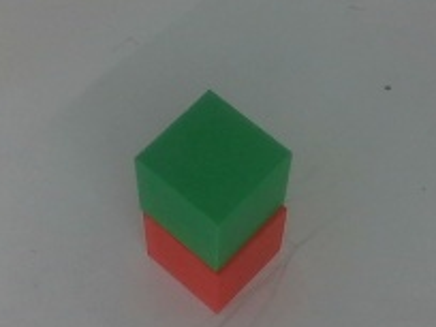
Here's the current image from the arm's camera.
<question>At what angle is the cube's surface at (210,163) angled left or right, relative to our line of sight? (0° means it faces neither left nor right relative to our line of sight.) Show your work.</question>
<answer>Normal (right, down, forward): (0.03, -0.45, -0.89)
Result: Right by 2 degrees.</answer>
